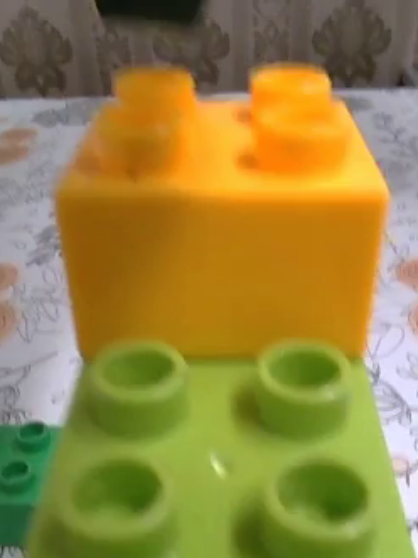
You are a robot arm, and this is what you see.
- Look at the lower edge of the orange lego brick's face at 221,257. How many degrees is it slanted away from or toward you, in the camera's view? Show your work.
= Normal (right, down, forward): [-0.05, 0.50, -0.86]
Result: 28 degrees away
